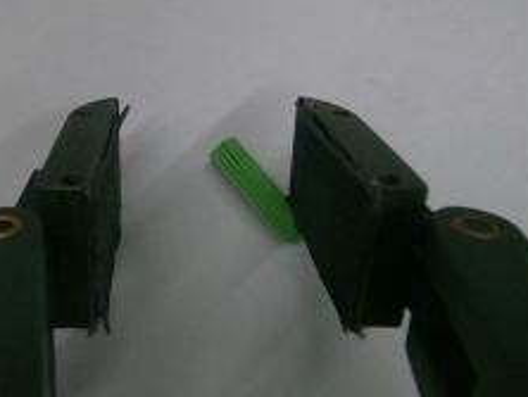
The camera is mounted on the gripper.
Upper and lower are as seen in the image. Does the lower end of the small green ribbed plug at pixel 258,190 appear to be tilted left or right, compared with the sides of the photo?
Right.

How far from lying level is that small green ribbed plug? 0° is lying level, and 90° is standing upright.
3°.

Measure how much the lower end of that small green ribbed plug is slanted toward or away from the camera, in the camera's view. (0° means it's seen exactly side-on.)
1° toward the camera.

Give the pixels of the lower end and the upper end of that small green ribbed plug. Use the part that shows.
298,241 and 220,143

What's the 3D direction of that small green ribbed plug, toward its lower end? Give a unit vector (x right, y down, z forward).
[0.61, 0.79, 0.00]

